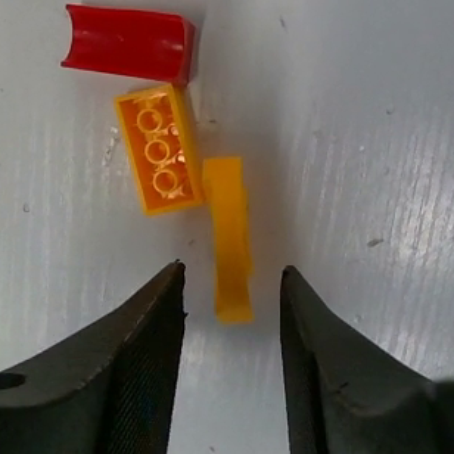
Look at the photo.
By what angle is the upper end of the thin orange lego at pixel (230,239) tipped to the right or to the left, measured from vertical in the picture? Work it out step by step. Ends: upper (223,157); lower (238,323)
Result: Left by 5°
